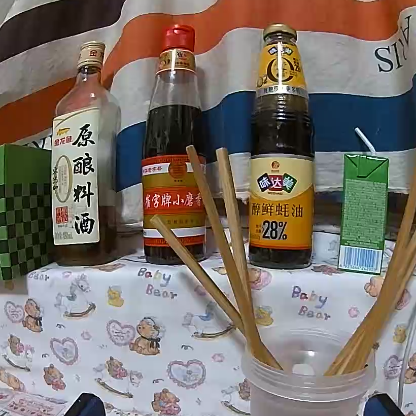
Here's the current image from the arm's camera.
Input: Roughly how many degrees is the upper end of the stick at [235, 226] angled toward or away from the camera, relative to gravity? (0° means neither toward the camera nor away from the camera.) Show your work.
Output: Ends: upper [221, 147]; lower [248, 304]
Axis, lower to upper (right, down, forward): [-0.17, -0.98, 0.11]
Up: [0.00, -1.00, 0.04]
Result: away from the camera by 3°
